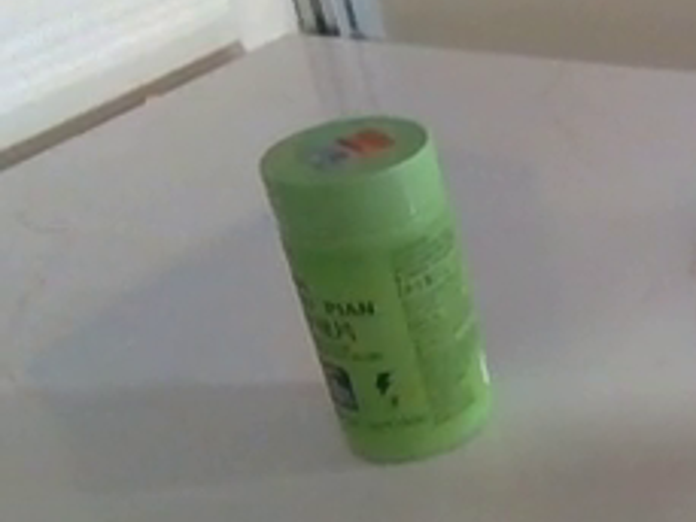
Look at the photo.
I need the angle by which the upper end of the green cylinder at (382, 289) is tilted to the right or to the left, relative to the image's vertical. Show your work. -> Ends: upper (334, 118); lower (430, 457)
Result: 16 degrees to the left.
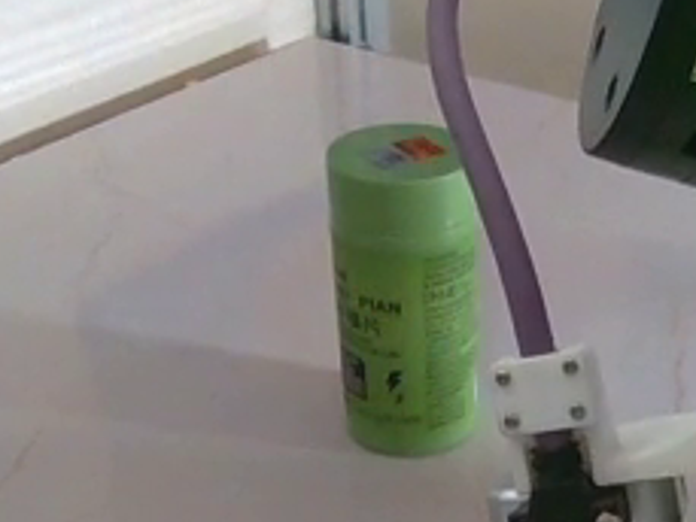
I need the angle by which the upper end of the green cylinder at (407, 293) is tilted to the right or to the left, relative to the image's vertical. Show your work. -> Ends: upper (389, 125); lower (423, 454)
Result: 6 degrees to the left.
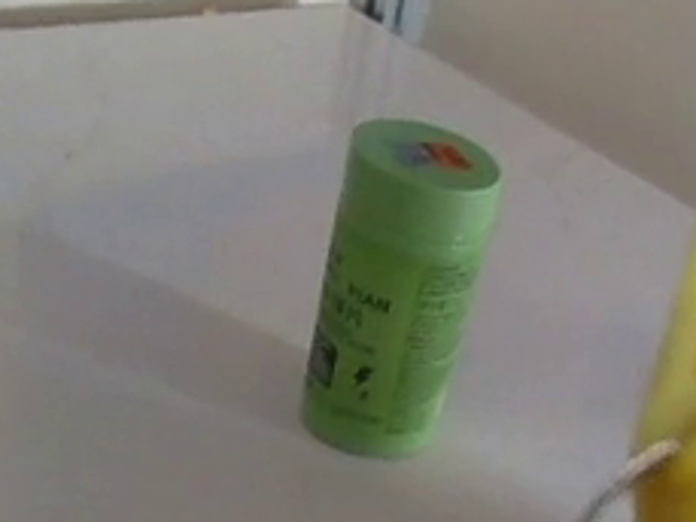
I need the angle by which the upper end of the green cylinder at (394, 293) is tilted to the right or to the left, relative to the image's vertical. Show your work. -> Ends: upper (425, 125); lower (364, 454)
Result: 10 degrees to the right.
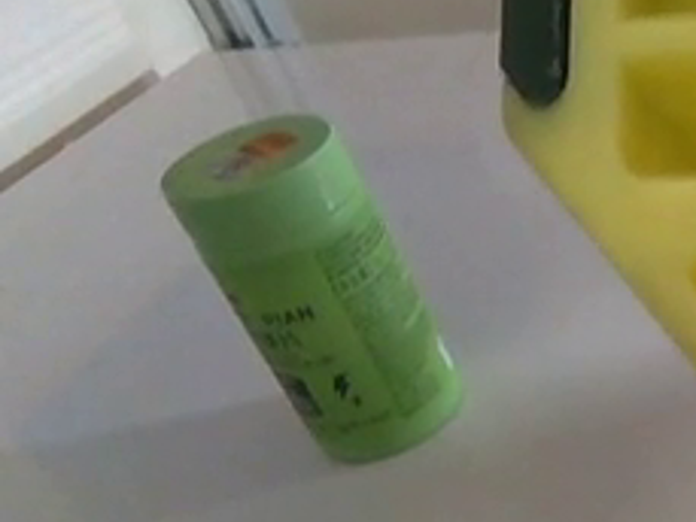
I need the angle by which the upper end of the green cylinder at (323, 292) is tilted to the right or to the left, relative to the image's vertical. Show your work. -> Ends: upper (234, 129); lower (407, 448)
Result: 28 degrees to the left.
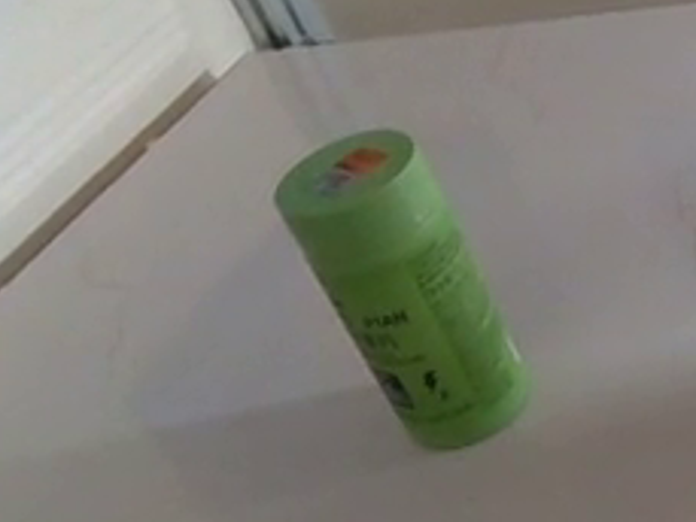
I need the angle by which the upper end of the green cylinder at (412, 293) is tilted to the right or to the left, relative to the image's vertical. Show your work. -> Ends: upper (334, 143); lower (487, 437)
Result: 28 degrees to the left.
